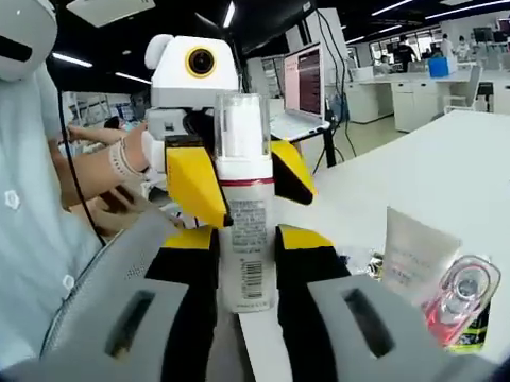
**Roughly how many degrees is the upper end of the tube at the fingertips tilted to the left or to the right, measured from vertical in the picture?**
To the left by 3°.

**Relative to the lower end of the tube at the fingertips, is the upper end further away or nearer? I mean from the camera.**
Nearer.

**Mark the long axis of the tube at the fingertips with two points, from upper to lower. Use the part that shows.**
(241,93) and (252,312)

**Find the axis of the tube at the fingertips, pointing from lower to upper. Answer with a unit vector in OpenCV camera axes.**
x=-0.05, y=-0.99, z=-0.11

